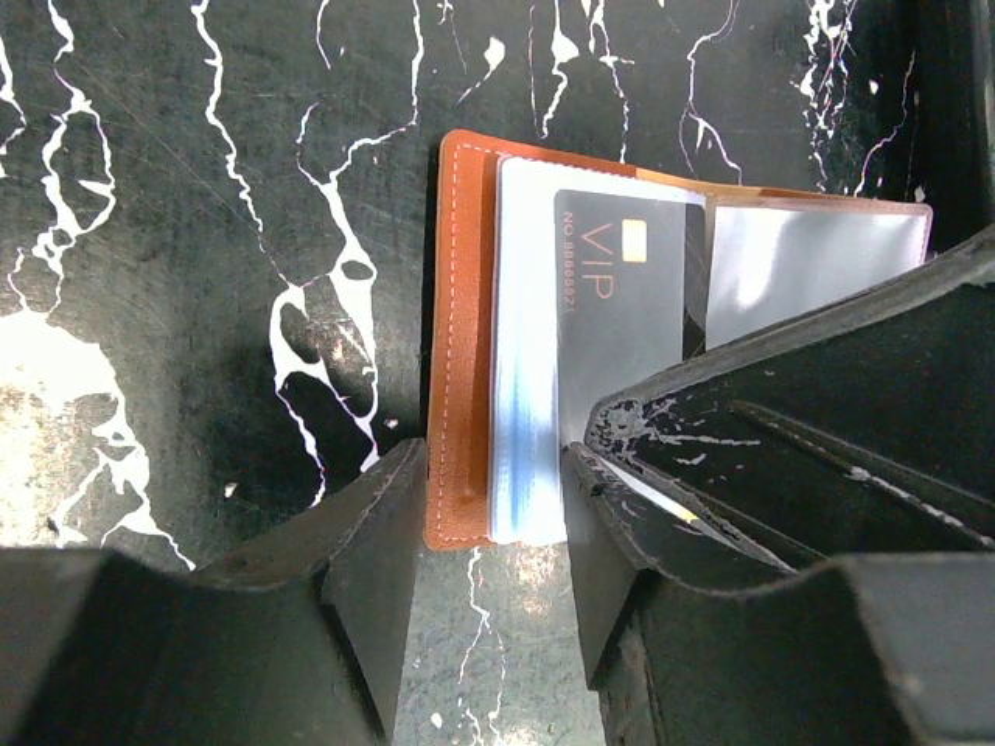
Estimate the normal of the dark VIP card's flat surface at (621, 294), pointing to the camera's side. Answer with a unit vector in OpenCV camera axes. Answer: x=0.41, y=0.06, z=-0.91
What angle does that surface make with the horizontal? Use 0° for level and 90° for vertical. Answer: 3 degrees
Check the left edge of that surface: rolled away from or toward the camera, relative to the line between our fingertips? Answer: Toward
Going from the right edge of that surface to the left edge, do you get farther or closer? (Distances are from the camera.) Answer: Closer
